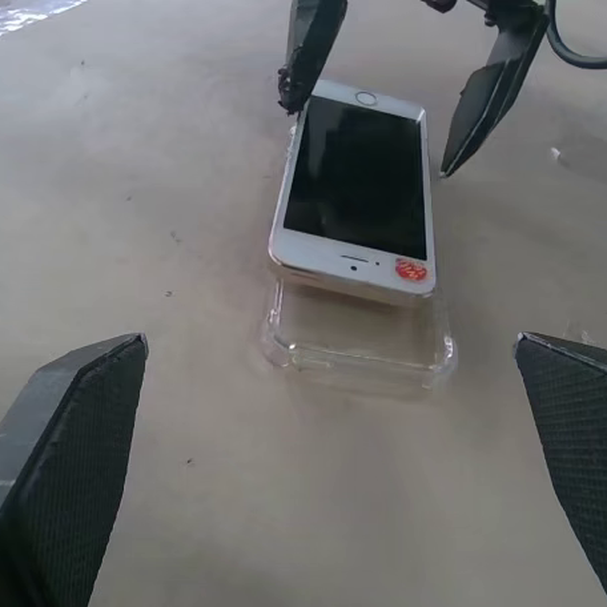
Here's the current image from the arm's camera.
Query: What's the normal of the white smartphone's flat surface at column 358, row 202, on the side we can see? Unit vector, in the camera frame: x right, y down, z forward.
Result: (0.19, -0.60, -0.78)
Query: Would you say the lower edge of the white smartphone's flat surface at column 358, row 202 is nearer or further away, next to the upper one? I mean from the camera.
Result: nearer
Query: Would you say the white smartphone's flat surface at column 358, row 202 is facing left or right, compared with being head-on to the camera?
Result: right
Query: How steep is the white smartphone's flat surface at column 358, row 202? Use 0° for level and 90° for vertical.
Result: 3 degrees
